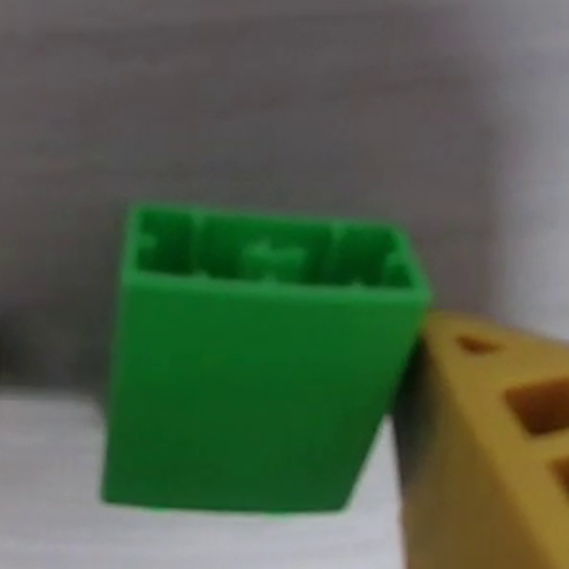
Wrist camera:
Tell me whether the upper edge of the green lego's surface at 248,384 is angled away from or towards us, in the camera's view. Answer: Towards.
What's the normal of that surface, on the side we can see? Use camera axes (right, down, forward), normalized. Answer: (0.11, 0.55, -0.83)
